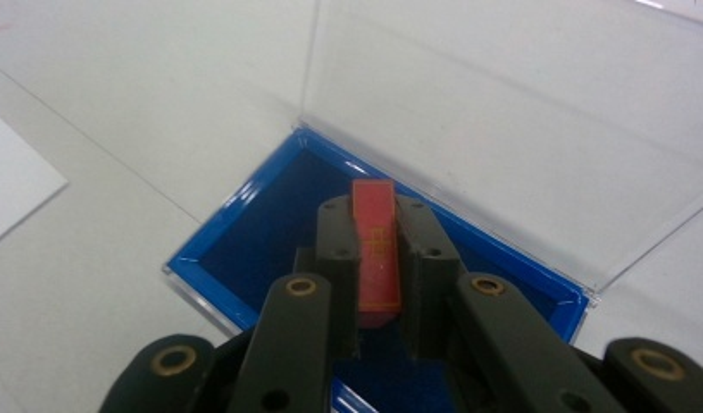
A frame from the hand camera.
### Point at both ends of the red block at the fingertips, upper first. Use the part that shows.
(371, 179) and (384, 326)

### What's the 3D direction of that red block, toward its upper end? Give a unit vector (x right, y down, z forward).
(-0.06, -0.91, 0.40)

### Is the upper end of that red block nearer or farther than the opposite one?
Farther

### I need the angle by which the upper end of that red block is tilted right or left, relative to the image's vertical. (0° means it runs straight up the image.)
Left by 5°

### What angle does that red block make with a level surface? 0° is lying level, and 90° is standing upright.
3°

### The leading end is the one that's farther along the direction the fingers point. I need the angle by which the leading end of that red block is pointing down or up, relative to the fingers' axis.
Up by 48°

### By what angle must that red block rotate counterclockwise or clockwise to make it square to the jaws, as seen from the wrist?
Turn it clockwise by 3°

